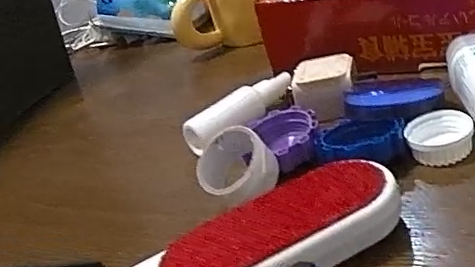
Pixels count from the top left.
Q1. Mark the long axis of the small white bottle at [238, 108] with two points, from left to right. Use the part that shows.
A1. [183, 137] and [293, 80]

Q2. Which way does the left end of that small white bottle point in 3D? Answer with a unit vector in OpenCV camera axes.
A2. (-0.77, 0.41, -0.49)

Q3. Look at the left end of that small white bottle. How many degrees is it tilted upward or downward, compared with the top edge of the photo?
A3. downward by 27°

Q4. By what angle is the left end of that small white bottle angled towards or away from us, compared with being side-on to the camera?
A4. towards us by 31°

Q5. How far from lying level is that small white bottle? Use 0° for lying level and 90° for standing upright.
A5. 4°

